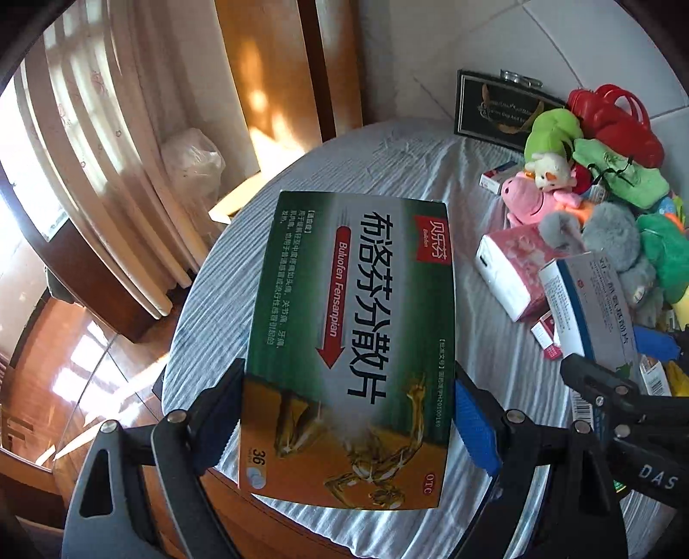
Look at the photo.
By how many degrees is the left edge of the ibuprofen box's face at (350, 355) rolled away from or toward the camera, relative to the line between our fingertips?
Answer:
away from the camera by 2 degrees
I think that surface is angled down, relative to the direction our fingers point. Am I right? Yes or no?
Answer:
no
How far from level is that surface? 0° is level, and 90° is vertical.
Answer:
18 degrees
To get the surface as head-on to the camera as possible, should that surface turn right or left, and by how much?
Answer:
turn it left by 1 degree
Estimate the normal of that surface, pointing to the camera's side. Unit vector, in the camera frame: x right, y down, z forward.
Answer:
[-0.01, -0.38, -0.93]
